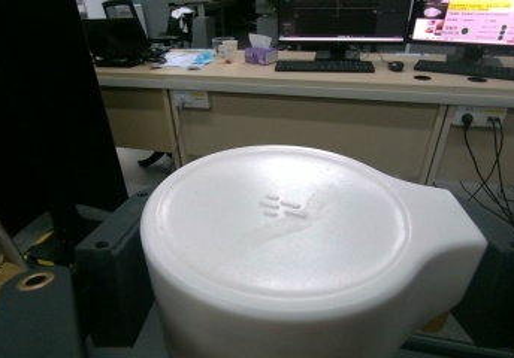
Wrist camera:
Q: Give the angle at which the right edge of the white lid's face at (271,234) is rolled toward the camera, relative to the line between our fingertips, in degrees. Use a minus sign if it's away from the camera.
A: 0
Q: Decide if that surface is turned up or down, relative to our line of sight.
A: up
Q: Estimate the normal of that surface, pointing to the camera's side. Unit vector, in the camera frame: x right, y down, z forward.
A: [-0.01, -0.82, -0.57]
